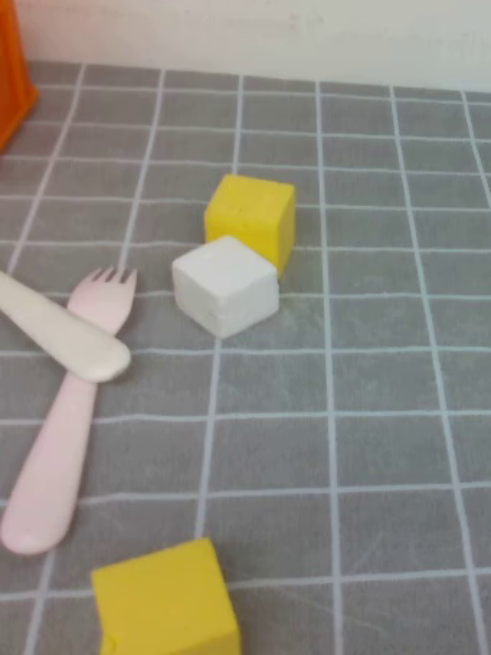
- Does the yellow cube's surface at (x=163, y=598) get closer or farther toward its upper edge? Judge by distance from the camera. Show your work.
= Normal (right, down, forward): x=-0.02, y=-0.74, z=-0.67
Result: farther
